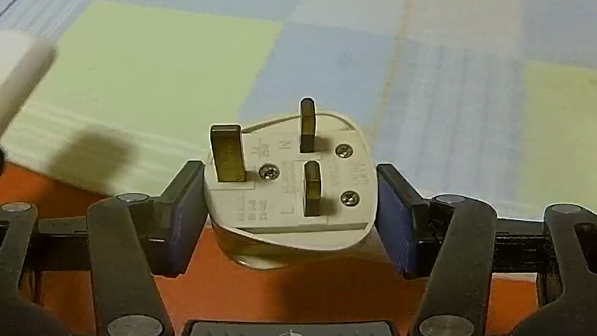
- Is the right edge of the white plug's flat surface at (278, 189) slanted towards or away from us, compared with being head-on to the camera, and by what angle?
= 0°
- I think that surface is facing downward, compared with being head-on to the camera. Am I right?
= no
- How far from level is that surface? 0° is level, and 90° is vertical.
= 9°
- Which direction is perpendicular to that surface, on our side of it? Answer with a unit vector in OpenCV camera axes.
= x=0.03, y=-0.45, z=-0.89
